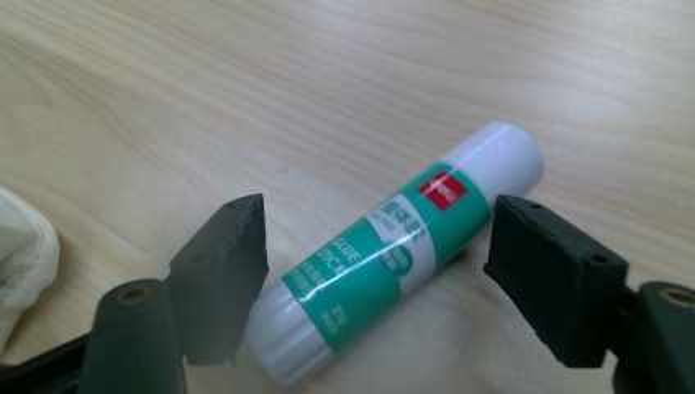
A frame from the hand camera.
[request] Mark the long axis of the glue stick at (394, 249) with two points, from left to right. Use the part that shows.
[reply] (262, 364) and (525, 132)
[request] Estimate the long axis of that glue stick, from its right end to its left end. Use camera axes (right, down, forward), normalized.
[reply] [-0.76, 0.61, -0.24]
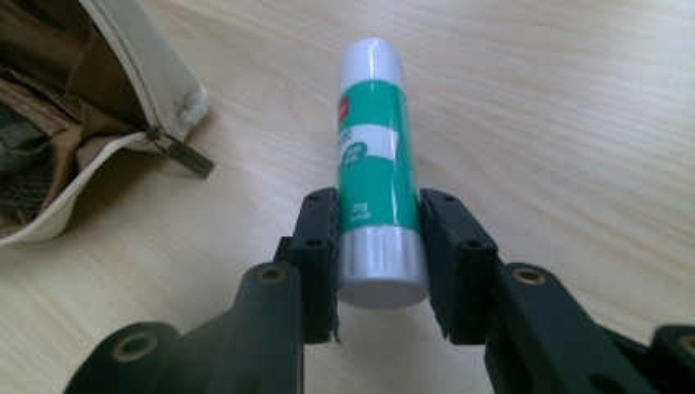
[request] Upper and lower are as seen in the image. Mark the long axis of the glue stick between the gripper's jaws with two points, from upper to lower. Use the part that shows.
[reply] (374, 38) and (382, 307)
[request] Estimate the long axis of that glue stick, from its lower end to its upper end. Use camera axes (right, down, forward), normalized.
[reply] [0.02, -0.85, 0.53]
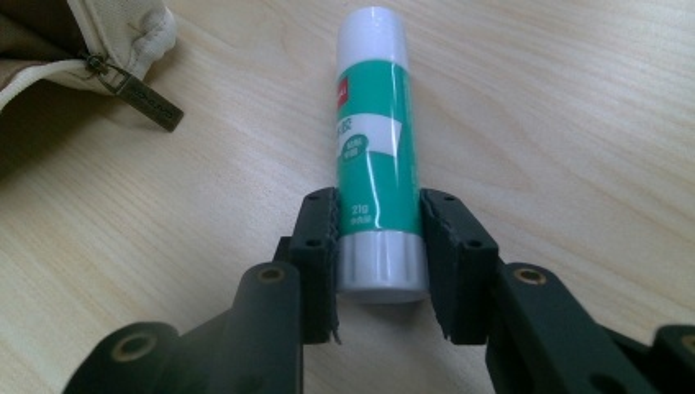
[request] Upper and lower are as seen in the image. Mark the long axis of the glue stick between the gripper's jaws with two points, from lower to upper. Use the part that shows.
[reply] (386, 303) and (371, 7)
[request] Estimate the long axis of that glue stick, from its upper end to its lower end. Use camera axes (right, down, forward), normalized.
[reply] [0.01, 0.93, -0.38]
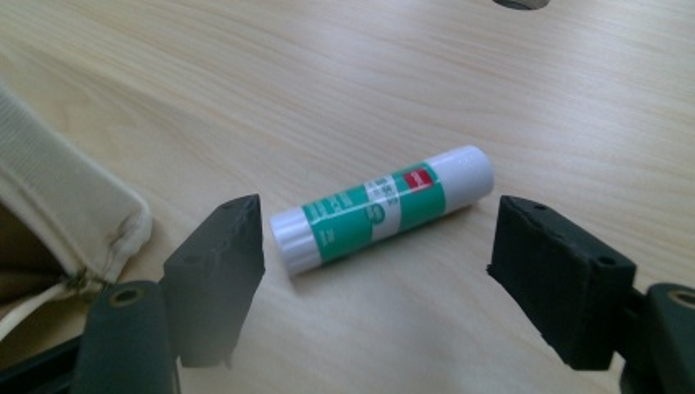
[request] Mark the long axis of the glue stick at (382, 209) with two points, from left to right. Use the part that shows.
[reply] (278, 250) and (490, 165)
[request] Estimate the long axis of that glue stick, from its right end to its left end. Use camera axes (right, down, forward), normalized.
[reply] [-0.91, 0.35, -0.22]
